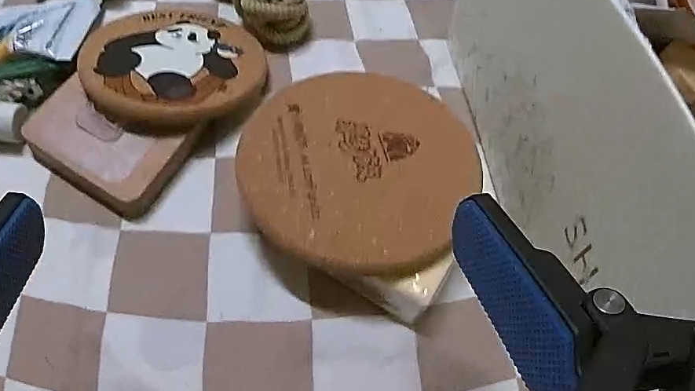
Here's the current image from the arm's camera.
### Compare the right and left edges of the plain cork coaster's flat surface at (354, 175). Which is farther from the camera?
the right edge

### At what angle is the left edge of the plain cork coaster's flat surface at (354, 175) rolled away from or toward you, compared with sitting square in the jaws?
away from me by 3°

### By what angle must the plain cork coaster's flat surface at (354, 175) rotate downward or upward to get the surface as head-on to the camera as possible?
turn it downward by 35°

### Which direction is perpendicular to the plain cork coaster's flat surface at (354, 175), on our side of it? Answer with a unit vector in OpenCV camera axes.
x=0.11, y=-0.53, z=-0.84

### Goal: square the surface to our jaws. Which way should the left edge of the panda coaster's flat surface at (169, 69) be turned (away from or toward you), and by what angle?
turn it away from me by 6°

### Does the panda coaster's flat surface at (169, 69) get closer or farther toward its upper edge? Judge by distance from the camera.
farther

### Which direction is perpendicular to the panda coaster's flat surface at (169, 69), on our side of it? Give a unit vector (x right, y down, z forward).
x=0.23, y=-0.65, z=-0.72

